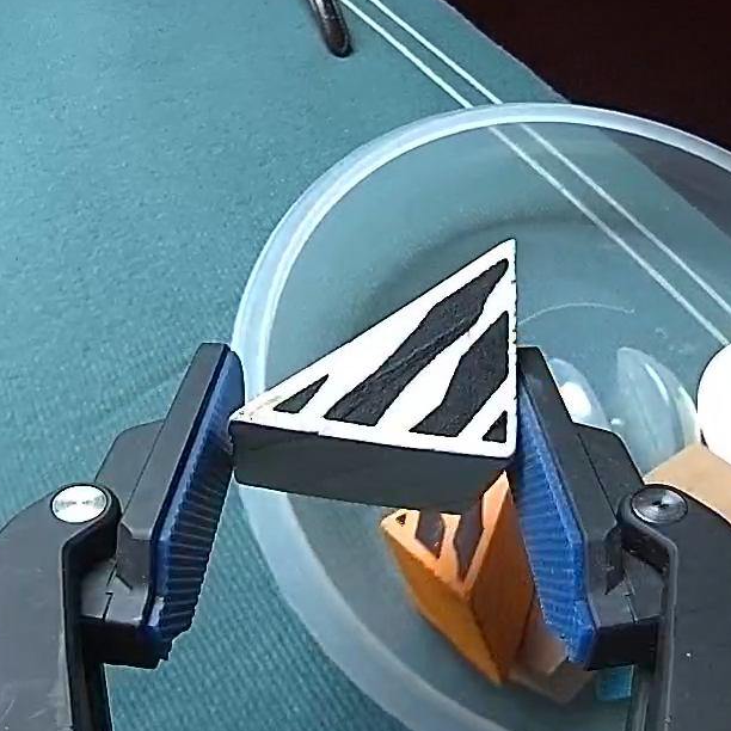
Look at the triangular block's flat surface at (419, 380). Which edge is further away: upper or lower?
The upper edge.

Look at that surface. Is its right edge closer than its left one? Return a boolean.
False

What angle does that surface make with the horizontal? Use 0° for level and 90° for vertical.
2°.

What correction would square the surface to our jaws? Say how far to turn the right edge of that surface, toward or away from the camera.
Turn it toward the camera by 5°.

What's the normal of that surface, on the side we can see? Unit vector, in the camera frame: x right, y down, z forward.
(0.11, -0.49, -0.86)

